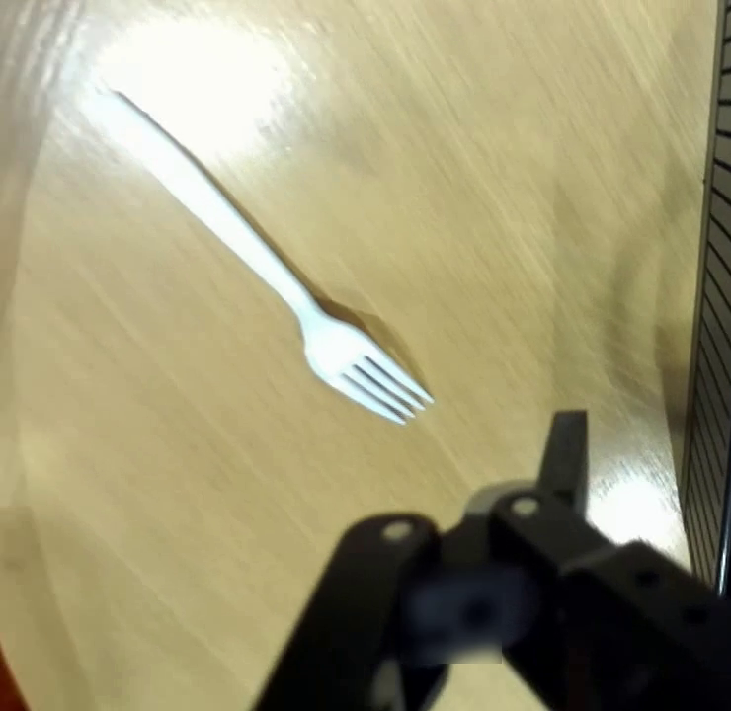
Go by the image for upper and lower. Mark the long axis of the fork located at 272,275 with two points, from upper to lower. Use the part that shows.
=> 107,94 and 407,423
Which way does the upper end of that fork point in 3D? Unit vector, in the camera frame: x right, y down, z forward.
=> x=-0.64, y=-0.77, z=0.00
